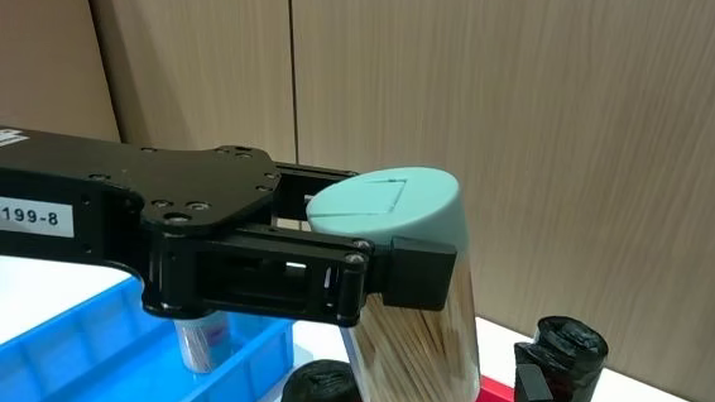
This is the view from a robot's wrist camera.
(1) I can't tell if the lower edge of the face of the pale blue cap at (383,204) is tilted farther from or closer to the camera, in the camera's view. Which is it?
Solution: Closer
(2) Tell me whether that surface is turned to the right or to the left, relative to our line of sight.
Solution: Left
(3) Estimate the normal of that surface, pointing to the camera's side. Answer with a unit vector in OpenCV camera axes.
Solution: (-0.17, -0.91, -0.38)
